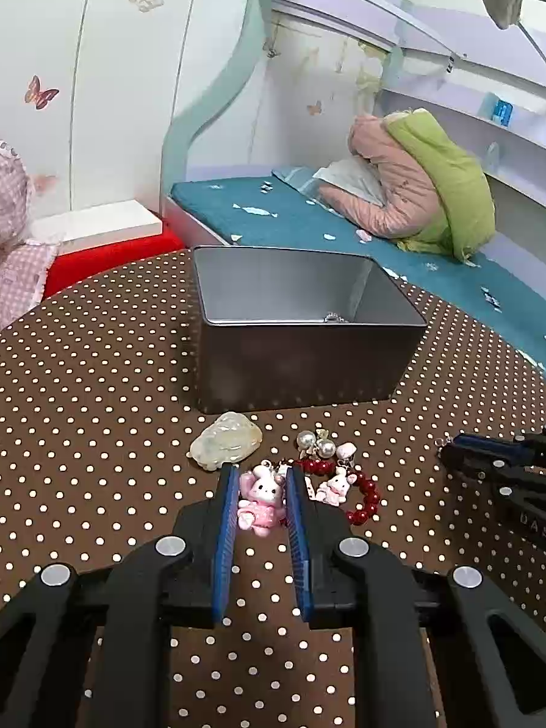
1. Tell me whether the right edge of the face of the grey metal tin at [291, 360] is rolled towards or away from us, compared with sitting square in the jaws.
Away.
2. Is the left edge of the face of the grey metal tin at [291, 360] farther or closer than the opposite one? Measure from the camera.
Closer.
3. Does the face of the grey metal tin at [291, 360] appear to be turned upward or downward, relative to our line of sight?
Down.
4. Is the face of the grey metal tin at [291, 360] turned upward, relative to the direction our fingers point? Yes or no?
No.
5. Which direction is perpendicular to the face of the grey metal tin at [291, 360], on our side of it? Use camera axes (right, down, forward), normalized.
(0.24, 0.68, -0.69)
